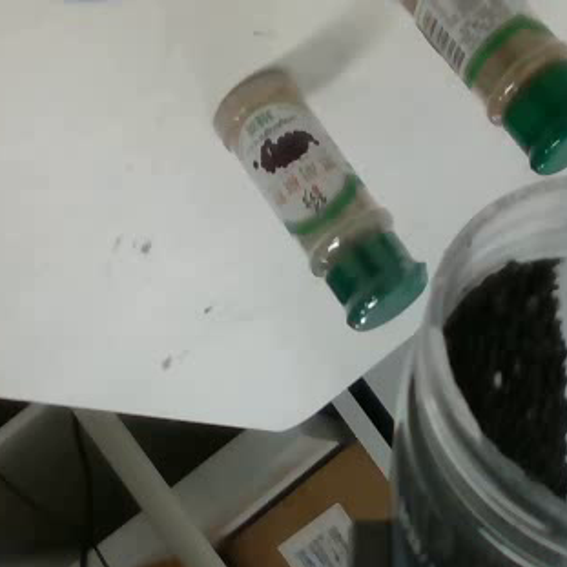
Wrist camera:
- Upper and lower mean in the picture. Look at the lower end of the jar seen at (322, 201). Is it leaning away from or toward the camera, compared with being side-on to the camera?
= toward
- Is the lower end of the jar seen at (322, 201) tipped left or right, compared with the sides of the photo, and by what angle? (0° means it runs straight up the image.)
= 34 deg right
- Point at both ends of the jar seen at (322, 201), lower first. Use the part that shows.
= (397, 314) and (242, 81)
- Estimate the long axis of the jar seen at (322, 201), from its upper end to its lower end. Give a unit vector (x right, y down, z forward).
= [0.51, 0.79, -0.34]
